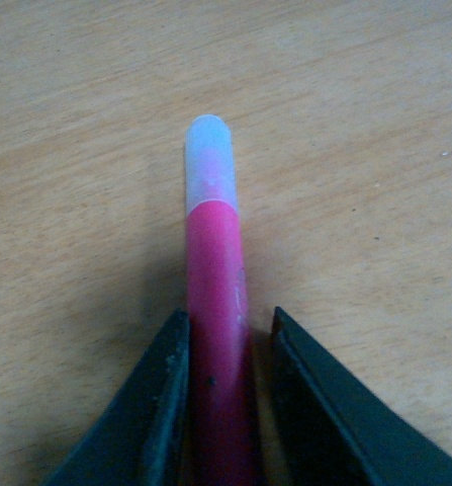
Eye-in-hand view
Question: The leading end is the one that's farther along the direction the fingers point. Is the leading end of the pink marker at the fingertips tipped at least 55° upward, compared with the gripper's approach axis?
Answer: no

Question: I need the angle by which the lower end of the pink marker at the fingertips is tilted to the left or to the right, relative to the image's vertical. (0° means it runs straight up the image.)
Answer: to the right by 3°

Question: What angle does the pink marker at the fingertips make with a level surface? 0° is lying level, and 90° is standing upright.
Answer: 1°

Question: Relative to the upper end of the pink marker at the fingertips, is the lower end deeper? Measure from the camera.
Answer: no

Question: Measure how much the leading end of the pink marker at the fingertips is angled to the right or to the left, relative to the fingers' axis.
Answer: to the left by 2°

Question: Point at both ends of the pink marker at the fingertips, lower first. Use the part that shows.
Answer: (229, 485) and (208, 114)

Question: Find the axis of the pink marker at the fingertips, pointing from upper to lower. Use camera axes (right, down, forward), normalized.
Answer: x=0.06, y=0.86, z=-0.51

